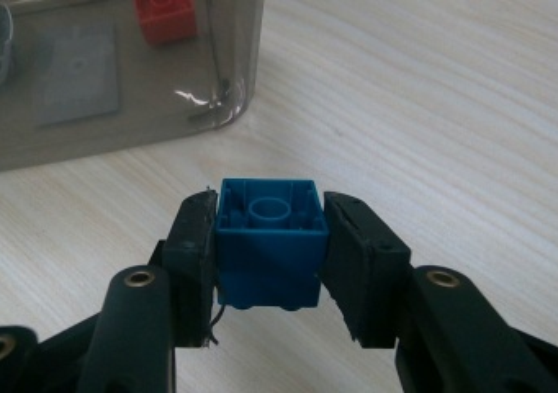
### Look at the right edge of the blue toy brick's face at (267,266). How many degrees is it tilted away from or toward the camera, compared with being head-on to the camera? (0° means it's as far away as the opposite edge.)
Away by 4 degrees.

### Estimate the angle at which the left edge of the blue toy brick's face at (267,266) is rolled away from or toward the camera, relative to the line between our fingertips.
Away by 1 degree.

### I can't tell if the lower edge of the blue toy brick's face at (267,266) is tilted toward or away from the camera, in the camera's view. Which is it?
Away.

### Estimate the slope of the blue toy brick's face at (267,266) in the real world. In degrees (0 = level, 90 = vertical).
43 degrees.

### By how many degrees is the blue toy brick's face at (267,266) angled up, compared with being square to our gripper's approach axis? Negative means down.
-6

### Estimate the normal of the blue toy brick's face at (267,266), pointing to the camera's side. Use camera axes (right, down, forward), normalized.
(0.08, 0.40, -0.91)

